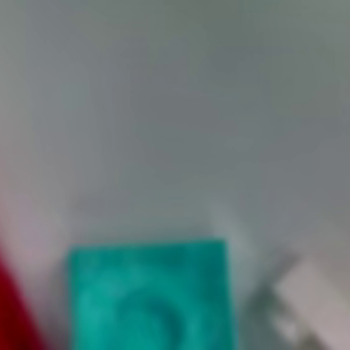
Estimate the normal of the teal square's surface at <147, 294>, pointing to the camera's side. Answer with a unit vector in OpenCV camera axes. (-0.02, 0.06, -1.00)
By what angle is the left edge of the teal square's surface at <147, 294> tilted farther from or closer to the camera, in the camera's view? 3° farther
